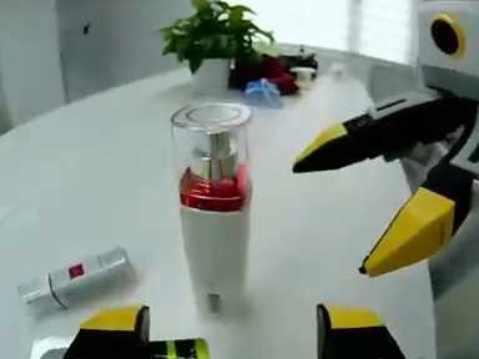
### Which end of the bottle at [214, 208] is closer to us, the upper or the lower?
the upper end

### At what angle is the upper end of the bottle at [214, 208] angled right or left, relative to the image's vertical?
left by 4 degrees

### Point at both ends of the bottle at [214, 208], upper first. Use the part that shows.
[208, 103] and [221, 314]

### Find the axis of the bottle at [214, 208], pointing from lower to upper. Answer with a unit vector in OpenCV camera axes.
x=-0.01, y=-0.90, z=-0.43

